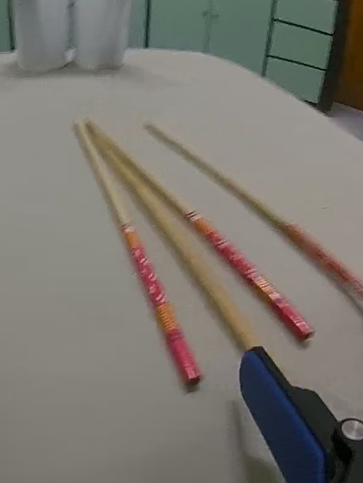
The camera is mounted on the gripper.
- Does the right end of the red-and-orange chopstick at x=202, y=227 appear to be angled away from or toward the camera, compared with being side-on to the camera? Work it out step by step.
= Ends: right x=309, y=337; left x=86, y=124
Axis, left to right (right, down, forward): x=0.56, y=0.58, z=-0.58
Result: toward the camera
